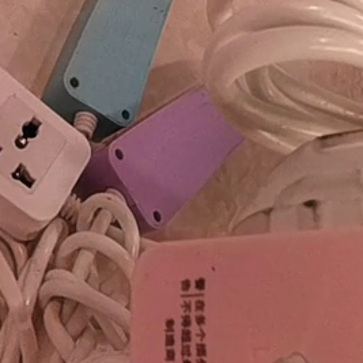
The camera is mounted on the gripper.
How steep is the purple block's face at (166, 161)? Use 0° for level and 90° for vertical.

2°

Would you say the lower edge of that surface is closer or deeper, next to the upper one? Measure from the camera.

Closer

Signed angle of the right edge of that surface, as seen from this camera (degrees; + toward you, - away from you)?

-41

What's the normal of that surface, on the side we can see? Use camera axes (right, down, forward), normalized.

x=0.65, y=-0.23, z=-0.72

